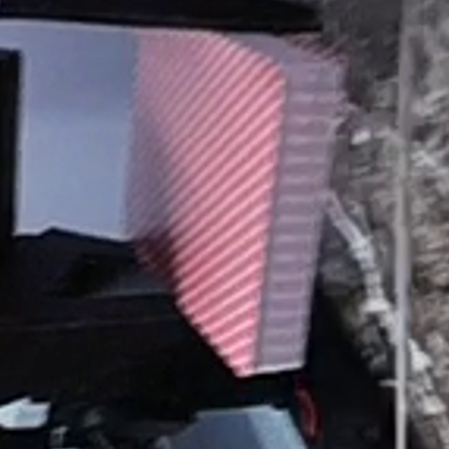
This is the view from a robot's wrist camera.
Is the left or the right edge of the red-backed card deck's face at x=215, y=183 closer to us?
right
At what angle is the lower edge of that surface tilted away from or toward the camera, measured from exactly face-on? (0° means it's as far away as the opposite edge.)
away by 1°
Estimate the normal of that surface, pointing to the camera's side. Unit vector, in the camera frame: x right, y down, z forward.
[-0.92, 0.03, -0.38]
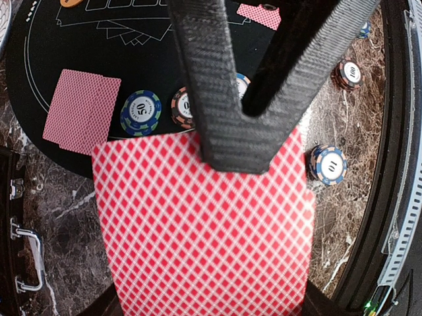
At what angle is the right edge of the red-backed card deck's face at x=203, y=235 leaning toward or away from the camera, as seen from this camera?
toward by 4°
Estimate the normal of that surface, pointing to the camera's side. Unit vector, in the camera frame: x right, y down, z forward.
[-0.03, 0.04, -1.00]
